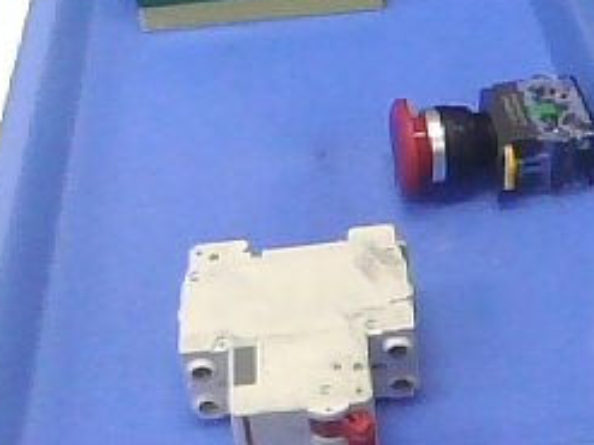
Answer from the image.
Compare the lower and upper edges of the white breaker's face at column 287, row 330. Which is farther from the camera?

upper

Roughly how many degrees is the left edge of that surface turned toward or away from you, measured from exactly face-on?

away by 6 degrees

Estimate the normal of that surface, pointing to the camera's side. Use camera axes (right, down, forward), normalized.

[-0.08, -0.65, -0.76]

